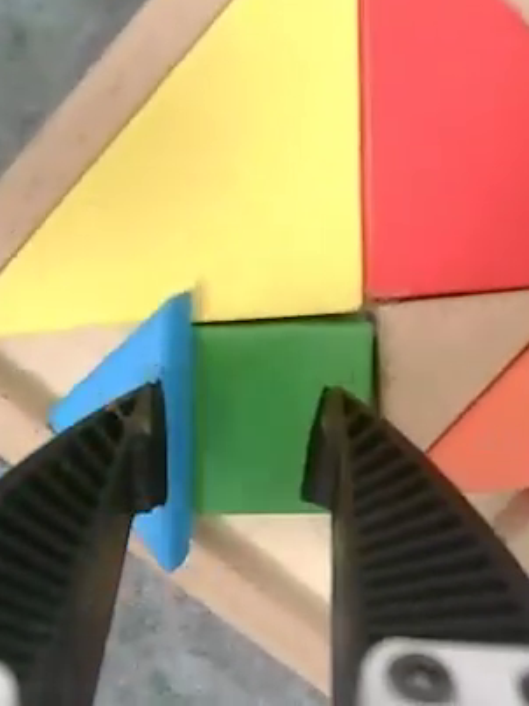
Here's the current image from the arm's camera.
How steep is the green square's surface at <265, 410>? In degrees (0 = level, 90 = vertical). 2 deg
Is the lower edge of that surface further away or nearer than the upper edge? further away
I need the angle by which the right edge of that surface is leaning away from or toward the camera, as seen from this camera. away by 5 deg
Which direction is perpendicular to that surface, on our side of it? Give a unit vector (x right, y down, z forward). (0.08, 0.30, -0.95)
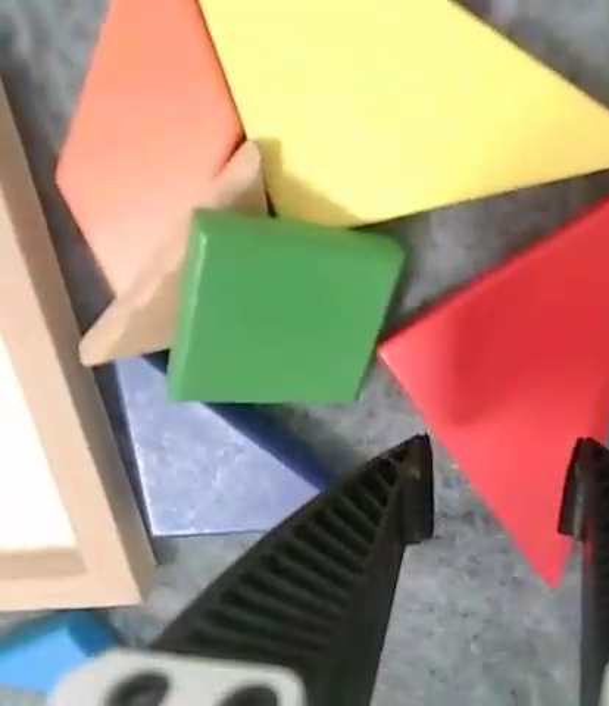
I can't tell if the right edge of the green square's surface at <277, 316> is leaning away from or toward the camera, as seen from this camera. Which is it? away
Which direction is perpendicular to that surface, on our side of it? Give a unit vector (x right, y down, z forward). (0.21, 0.54, -0.81)
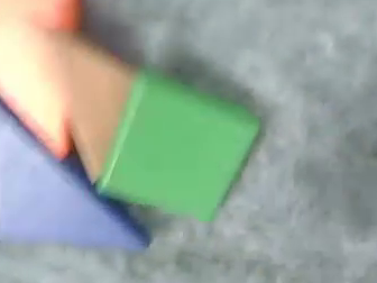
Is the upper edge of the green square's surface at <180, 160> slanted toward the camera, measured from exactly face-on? yes
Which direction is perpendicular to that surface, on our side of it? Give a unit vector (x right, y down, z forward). (0.08, 0.41, -0.91)
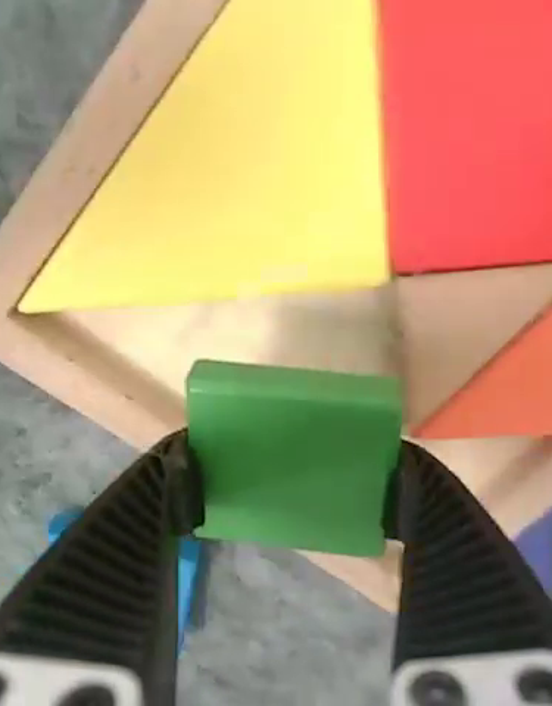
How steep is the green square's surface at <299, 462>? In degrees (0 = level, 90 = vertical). 3 deg
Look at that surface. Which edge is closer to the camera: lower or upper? upper
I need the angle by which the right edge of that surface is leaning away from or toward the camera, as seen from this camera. toward by 7 deg
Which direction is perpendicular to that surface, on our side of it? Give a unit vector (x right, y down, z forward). (-0.13, 0.45, -0.88)
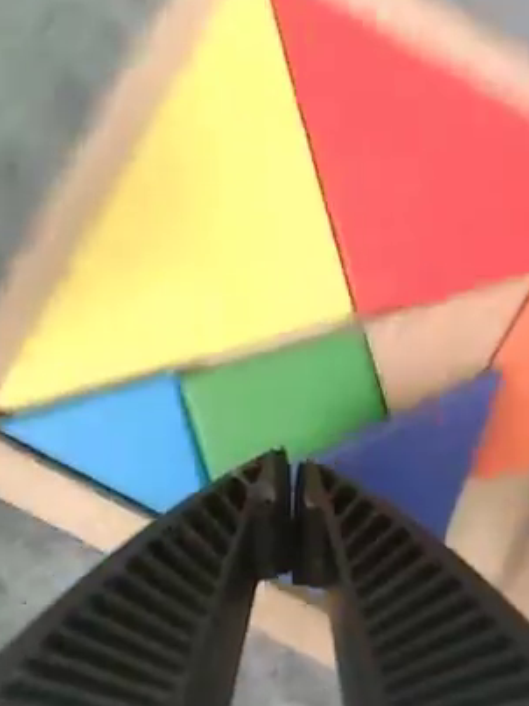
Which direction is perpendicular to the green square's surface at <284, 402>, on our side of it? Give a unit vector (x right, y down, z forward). (-0.05, 0.06, -1.00)
